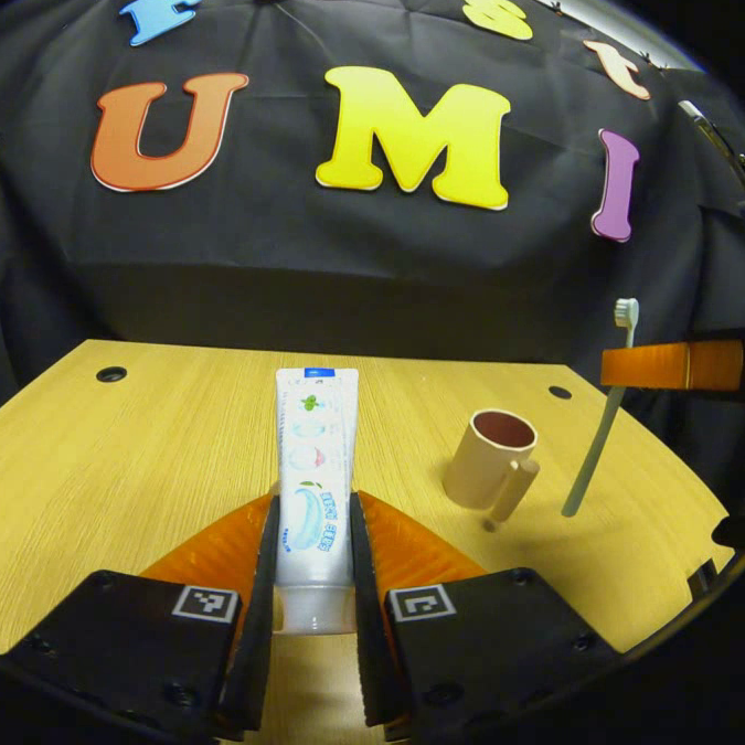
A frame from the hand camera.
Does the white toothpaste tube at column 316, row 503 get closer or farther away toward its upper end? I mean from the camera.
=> farther away
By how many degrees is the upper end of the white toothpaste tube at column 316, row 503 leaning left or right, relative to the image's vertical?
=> right by 2°
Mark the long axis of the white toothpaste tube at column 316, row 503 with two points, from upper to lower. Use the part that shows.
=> column 321, row 368 and column 312, row 634
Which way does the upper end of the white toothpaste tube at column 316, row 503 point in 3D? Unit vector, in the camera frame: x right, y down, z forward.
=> (-0.07, -0.79, 0.61)
